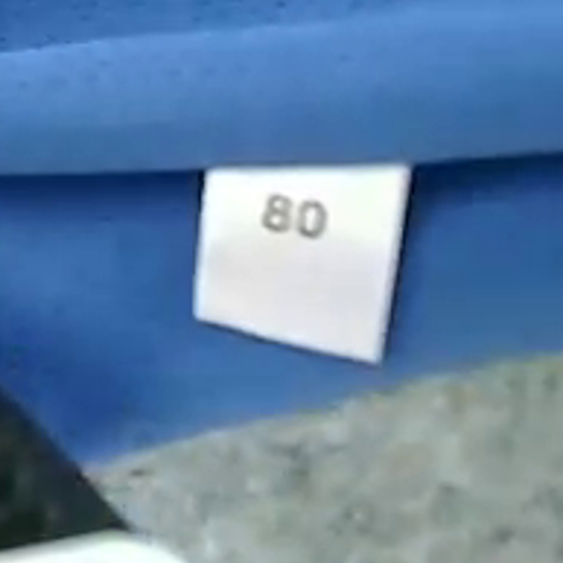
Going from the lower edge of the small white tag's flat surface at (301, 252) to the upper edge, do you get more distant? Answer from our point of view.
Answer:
No
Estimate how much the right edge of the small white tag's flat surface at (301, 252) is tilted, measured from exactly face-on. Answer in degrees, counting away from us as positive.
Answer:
4
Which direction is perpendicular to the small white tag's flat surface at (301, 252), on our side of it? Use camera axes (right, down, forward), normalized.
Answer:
[0.06, 0.43, -0.90]
